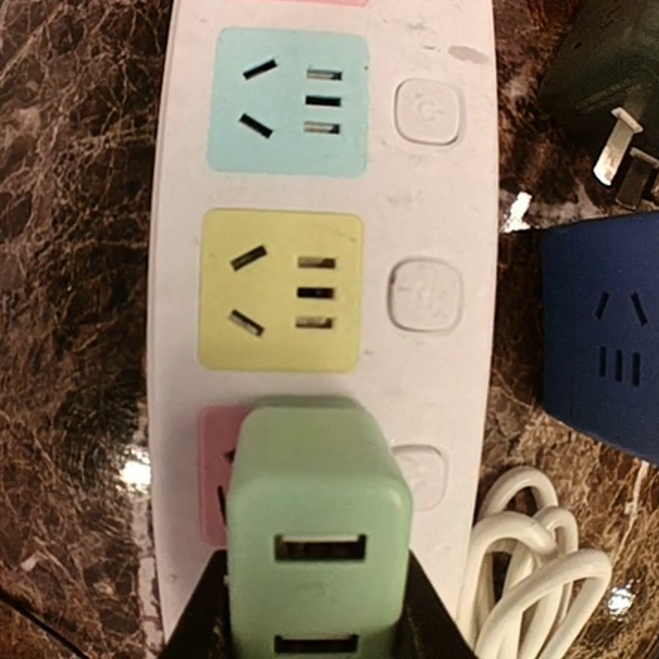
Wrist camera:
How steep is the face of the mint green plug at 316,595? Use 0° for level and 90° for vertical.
3 degrees

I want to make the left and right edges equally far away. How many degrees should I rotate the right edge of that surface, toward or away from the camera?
Turn it 4 degrees toward the camera

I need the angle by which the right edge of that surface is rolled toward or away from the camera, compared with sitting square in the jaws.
4 degrees away

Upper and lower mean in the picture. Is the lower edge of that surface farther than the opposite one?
Yes

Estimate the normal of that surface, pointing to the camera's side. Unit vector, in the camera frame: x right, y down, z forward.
[0.08, 0.09, -0.99]

